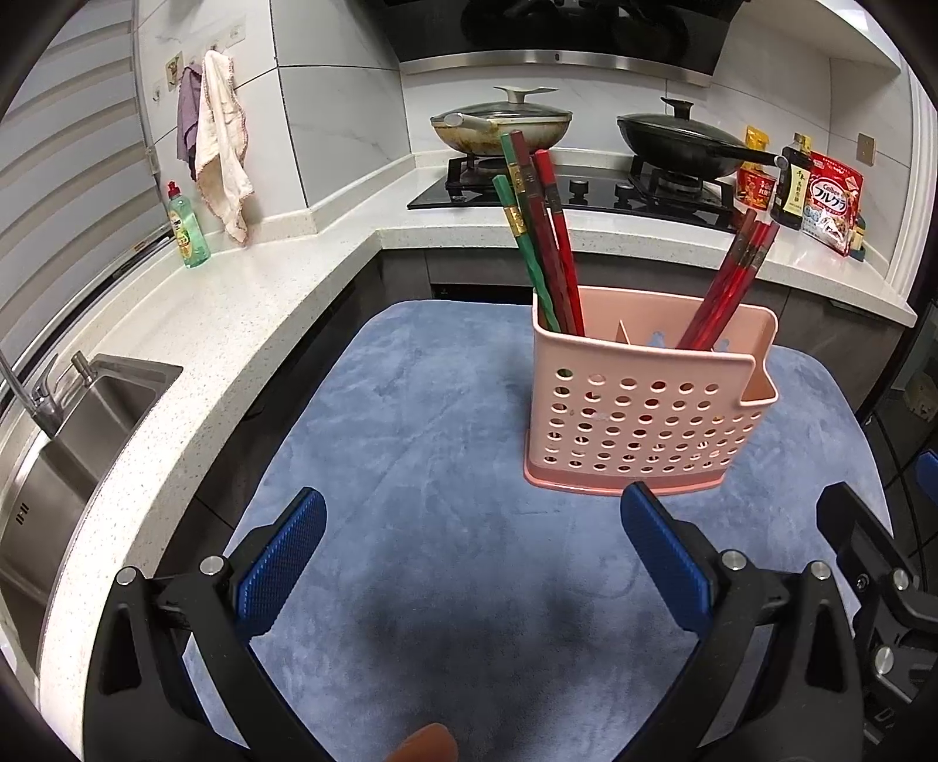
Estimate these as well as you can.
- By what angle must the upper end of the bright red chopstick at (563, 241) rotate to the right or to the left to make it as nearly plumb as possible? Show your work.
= Ends: upper (540, 149); lower (580, 336)
Axis, lower to upper (right, down, forward): (-0.30, -0.76, -0.57)
Up: (-0.07, -0.71, -0.70)
Result: Turn it right by 15°.
